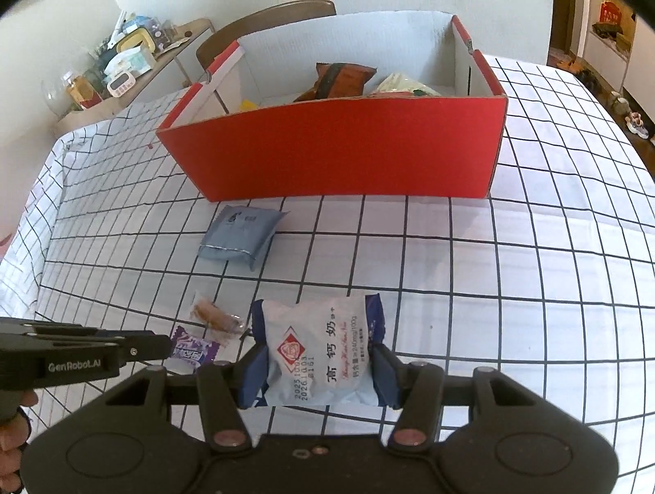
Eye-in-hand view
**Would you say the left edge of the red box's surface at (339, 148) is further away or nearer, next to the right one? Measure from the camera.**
further away

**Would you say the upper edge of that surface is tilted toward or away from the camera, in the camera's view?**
toward the camera

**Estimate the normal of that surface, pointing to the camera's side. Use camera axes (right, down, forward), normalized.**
x=-0.14, y=0.90, z=-0.42

